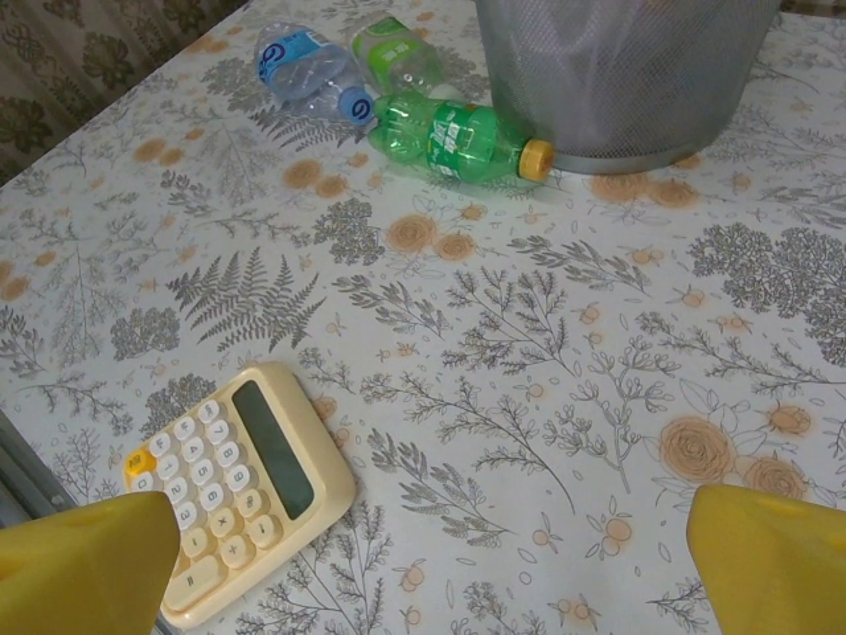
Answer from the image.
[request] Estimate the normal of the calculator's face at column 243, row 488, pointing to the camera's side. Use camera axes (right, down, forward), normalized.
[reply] (-0.18, -0.54, -0.82)
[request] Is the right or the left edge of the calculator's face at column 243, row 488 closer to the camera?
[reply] right
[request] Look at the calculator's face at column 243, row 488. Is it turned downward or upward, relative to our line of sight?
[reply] up
